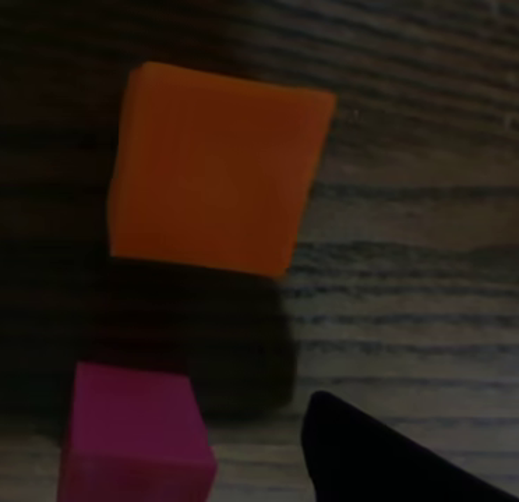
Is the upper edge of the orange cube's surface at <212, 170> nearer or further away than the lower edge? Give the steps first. Normal (right, down, forward): [0.32, 0.34, -0.88]
Result: Nearer.
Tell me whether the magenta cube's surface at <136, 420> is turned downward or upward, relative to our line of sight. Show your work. Normal (right, down, forward): [0.24, -0.93, -0.27]
Result: Upward.
